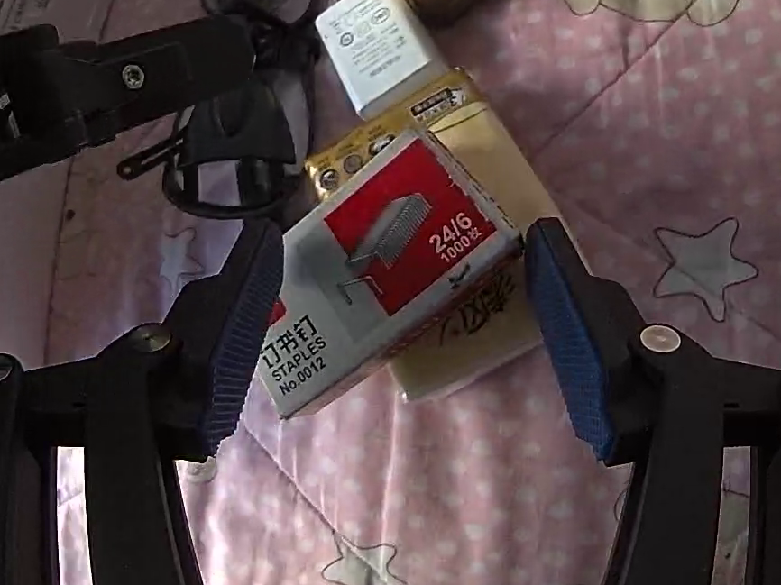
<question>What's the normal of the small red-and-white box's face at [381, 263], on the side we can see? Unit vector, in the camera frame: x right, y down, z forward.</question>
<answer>(-0.37, -0.01, -0.93)</answer>
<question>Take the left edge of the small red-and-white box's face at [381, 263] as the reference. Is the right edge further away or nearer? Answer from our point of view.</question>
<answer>nearer</answer>
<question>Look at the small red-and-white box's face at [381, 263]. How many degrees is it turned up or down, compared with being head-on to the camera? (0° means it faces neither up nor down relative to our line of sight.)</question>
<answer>4° up</answer>
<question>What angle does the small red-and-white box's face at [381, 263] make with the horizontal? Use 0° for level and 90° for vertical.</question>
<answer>5°</answer>
